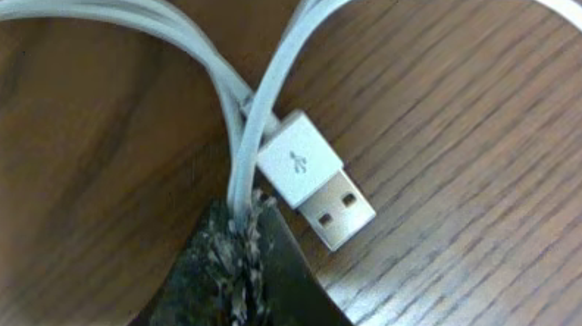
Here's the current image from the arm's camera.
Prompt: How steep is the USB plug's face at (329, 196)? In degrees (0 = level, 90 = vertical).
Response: 6°

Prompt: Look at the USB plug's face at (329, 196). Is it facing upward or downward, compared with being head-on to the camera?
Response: downward

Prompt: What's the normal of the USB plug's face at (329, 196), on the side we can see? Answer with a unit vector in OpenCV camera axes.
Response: [0.20, 0.28, -0.94]

